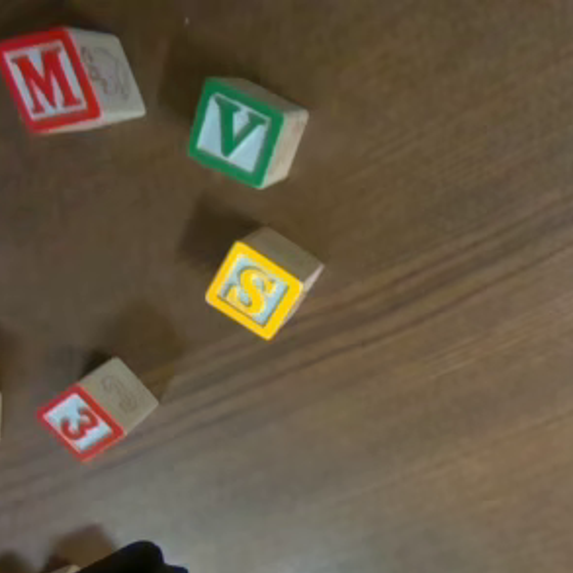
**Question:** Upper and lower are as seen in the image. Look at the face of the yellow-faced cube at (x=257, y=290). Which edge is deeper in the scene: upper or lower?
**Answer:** The lower edge.

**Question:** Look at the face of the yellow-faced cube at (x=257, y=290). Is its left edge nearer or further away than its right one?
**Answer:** Further away.

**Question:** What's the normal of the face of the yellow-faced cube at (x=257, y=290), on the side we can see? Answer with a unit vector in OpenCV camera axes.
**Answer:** x=-0.33, y=0.29, z=-0.90

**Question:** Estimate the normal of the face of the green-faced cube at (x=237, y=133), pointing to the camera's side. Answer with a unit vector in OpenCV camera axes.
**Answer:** x=-0.32, y=0.29, z=-0.90

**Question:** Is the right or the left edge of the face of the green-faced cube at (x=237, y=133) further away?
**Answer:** The left edge.

